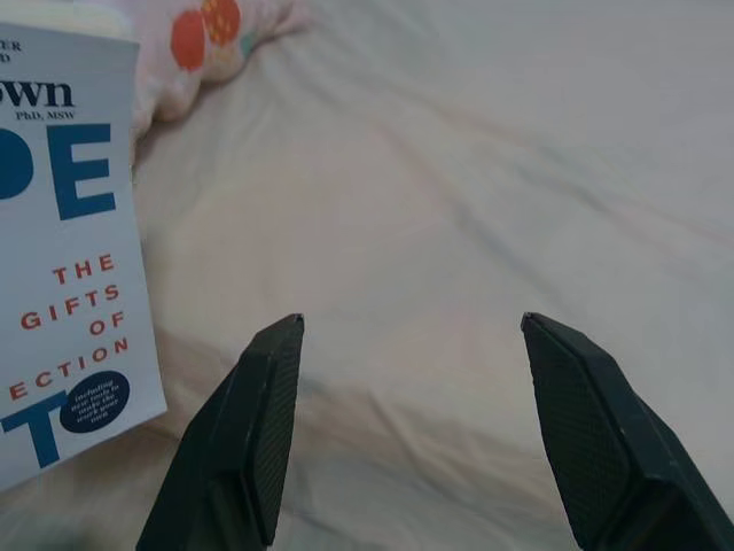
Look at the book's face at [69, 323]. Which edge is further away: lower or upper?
The lower edge.

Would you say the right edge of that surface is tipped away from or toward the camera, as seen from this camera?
Away from the camera.

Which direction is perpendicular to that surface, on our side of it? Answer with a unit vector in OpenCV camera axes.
[0.80, 0.33, -0.50]

